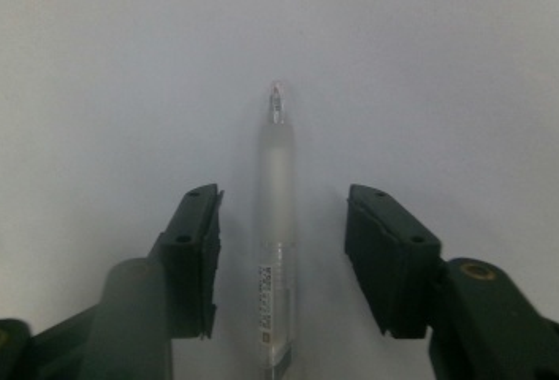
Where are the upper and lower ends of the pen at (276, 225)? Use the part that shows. (277, 83) and (275, 379)
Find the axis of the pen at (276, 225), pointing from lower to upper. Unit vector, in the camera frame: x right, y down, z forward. (0.01, -0.99, 0.10)
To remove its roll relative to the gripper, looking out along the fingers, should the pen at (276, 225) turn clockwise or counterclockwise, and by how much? Turn it 1° CCW
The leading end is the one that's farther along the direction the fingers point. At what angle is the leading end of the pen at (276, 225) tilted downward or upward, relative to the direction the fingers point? 66° up
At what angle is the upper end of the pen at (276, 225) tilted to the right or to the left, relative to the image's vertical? 1° right
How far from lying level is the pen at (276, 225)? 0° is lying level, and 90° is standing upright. 0°
